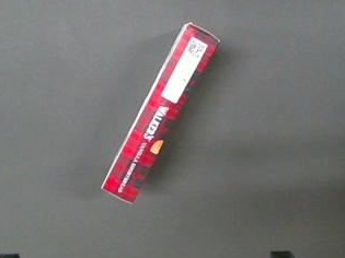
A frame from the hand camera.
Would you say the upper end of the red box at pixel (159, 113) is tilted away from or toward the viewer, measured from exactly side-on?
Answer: Toward
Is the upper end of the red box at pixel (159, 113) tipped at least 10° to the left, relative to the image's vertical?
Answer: Nope
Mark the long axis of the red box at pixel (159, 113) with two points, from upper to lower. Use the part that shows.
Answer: (204, 30) and (113, 195)
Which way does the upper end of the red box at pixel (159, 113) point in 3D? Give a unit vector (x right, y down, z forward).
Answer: [0.48, -0.85, -0.23]
